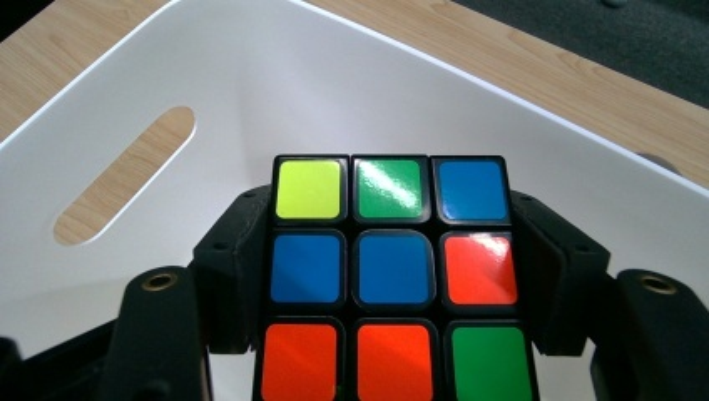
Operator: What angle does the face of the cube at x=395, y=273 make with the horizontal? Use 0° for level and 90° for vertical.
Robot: 4°
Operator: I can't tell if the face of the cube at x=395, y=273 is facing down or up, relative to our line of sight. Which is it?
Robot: Up
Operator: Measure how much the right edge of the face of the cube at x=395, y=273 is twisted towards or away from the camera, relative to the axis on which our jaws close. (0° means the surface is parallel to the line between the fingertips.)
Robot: Towards by 1°
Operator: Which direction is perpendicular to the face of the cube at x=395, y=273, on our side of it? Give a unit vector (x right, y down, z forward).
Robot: [-0.01, -0.38, -0.92]
